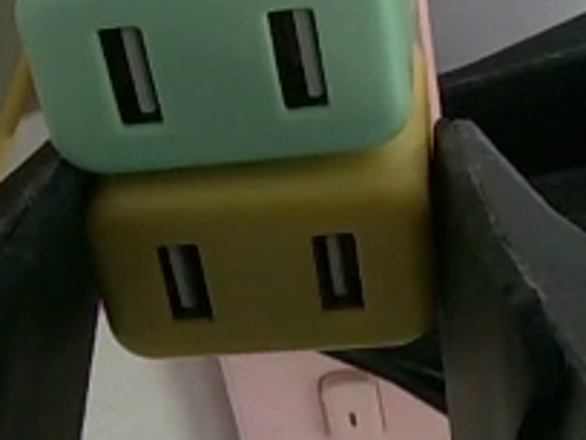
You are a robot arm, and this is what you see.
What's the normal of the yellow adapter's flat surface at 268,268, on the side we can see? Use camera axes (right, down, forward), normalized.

[-0.02, 0.61, -0.80]

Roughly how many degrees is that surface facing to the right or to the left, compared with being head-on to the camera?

3 degrees left

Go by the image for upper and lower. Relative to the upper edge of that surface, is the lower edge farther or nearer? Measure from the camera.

farther

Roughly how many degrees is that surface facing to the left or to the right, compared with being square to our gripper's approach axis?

0 degrees

